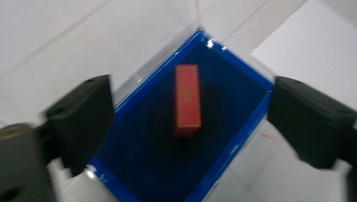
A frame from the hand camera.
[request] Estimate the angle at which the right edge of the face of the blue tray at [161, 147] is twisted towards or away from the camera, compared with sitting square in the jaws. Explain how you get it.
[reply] Normal (right, down, forward): [0.03, -0.33, -0.94]
Line between the fingertips: [1.00, 0.00, 0.00]
Result: 2° away
